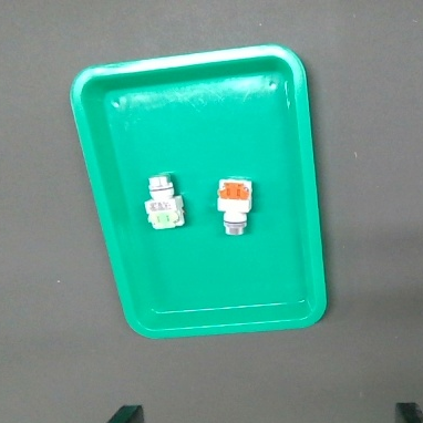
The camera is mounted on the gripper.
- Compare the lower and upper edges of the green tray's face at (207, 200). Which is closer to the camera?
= Upper.
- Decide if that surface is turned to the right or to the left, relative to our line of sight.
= Left.
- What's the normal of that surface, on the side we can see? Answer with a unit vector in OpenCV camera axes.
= [-0.23, 0.20, -0.95]
